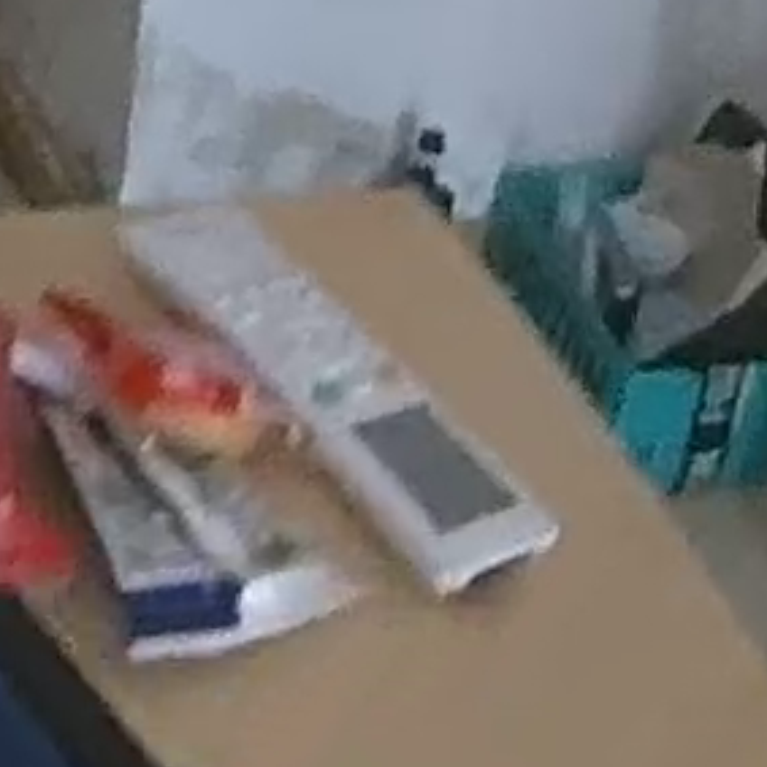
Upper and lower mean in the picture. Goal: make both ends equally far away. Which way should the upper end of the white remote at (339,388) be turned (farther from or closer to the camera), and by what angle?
Turn it 36 deg closer to the camera
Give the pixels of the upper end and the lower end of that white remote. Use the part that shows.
(150,196) and (516,586)
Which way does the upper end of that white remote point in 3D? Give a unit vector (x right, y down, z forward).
x=-0.60, y=-0.56, z=0.56
